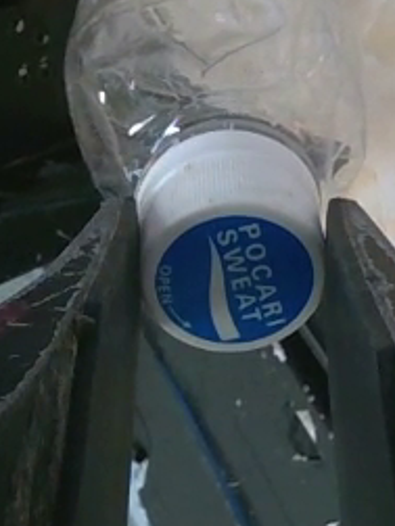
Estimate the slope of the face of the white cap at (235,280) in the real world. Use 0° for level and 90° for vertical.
64°.
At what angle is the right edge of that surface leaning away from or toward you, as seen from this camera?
4° away.
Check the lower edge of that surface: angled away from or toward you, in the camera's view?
Away.
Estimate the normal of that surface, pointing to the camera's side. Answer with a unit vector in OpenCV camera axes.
(0.02, 0.57, -0.82)
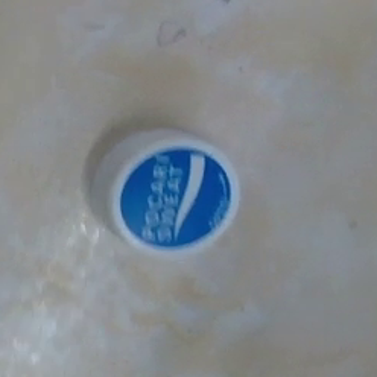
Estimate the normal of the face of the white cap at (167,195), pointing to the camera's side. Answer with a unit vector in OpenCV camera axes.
(0.32, 0.15, -0.93)
